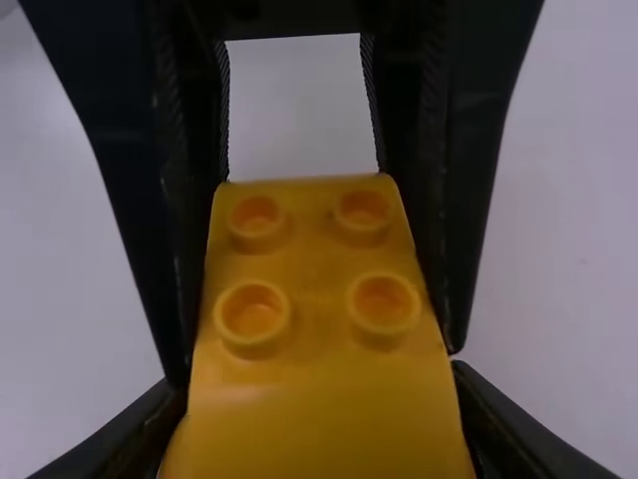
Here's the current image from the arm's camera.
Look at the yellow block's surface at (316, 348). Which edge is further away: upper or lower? upper
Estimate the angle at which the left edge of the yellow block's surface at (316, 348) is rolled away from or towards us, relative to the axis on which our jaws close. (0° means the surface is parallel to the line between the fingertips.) 2° towards
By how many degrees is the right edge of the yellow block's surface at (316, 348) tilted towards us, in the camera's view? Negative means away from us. 0
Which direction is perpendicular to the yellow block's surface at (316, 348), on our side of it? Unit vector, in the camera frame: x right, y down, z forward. (0.01, -0.51, -0.86)
